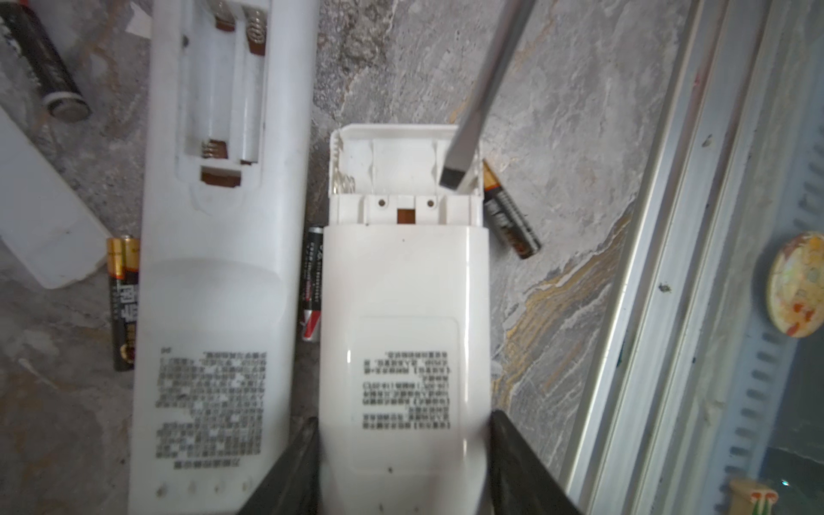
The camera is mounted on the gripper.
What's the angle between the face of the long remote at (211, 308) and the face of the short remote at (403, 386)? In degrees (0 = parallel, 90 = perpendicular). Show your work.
Normal (right, down, forward): x=0.23, y=0.05, z=-0.97
Other normal: x=0.03, y=-0.10, z=-0.99
Result: 14°

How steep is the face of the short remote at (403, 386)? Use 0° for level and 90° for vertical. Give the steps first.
Normal (right, down, forward): x=0.03, y=-0.10, z=-0.99
Up: x=0.23, y=0.02, z=-0.97
Result: 14°

